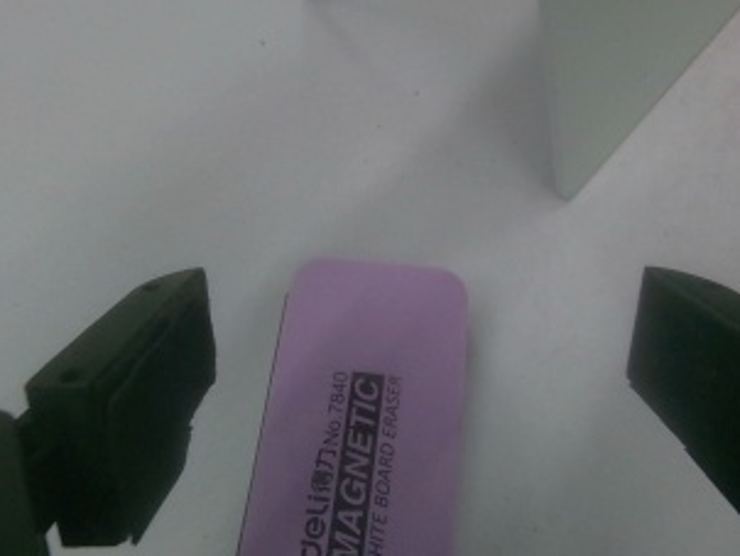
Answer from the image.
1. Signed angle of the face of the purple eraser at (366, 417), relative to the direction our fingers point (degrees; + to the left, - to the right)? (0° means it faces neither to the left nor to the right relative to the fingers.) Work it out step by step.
Normal (right, down, forward): (-0.03, -0.36, -0.93)
Fingers: (0.00, -0.33, 0.94)
Result: 2
